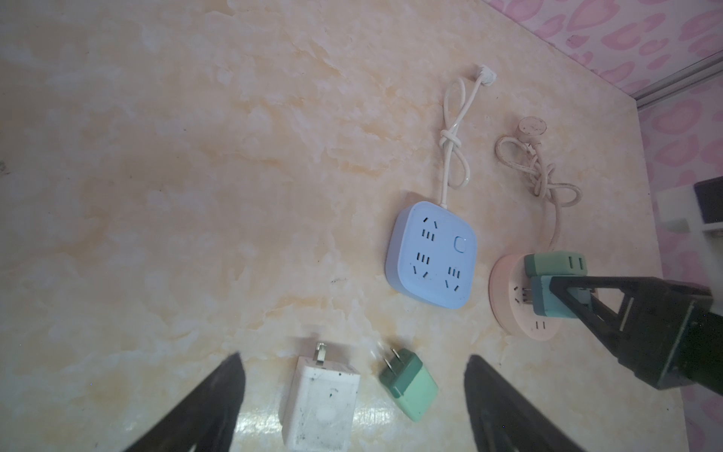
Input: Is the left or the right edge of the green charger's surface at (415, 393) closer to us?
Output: the left edge
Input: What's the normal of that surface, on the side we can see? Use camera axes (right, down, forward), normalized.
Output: (0.41, -0.13, -0.90)
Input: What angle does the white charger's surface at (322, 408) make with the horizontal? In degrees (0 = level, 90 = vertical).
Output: 0 deg
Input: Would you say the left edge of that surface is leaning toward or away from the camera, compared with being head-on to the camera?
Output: toward the camera
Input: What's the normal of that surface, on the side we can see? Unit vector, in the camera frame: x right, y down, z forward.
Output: (0.39, -0.18, -0.90)
